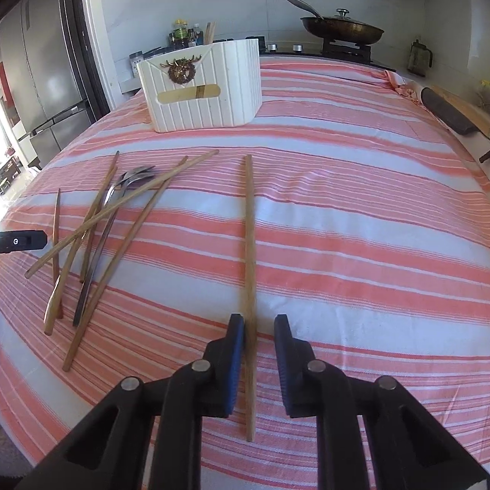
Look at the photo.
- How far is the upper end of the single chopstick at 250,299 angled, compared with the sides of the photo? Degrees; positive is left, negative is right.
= 0
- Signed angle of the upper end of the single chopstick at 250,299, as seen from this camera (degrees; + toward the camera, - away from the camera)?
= -40
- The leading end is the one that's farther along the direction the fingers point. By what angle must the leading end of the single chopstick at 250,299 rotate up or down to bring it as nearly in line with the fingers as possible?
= Turn it 39° down
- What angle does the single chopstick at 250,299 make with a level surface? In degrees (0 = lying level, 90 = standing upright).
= 2°
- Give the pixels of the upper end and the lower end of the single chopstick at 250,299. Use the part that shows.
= 250,155 and 252,441
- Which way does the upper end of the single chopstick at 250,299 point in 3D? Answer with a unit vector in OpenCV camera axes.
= x=0.01, y=-0.77, z=0.63
